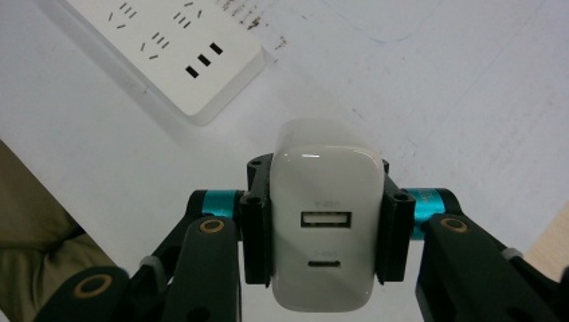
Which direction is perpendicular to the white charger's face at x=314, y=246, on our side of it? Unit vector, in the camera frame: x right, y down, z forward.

x=0.00, y=0.28, z=-0.96

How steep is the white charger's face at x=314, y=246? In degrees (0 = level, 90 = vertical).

25°

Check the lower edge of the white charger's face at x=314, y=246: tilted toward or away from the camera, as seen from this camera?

away from the camera

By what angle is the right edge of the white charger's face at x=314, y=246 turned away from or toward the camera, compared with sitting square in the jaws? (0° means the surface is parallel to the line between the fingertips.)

0°

